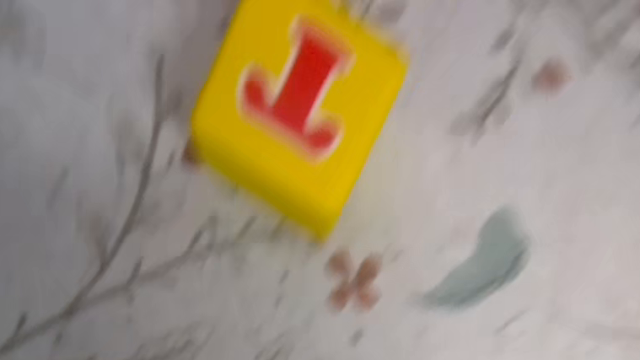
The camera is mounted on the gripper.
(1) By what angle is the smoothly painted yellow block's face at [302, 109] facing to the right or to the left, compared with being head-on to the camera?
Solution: 4° right
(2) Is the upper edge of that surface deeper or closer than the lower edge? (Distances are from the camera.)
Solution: deeper
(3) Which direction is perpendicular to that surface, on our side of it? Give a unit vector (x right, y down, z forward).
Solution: [0.09, -0.33, -0.94]
